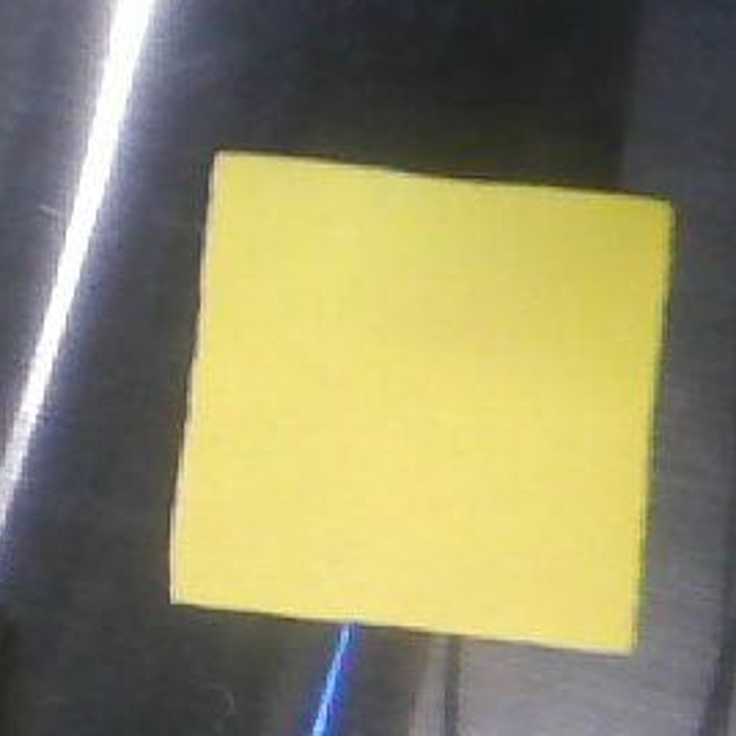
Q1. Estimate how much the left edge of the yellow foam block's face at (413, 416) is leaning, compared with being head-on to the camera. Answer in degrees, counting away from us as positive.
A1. 2

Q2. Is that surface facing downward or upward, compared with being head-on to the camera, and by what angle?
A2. 1° upward

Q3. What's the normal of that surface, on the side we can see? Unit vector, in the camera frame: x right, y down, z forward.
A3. (-0.07, -0.06, -1.00)

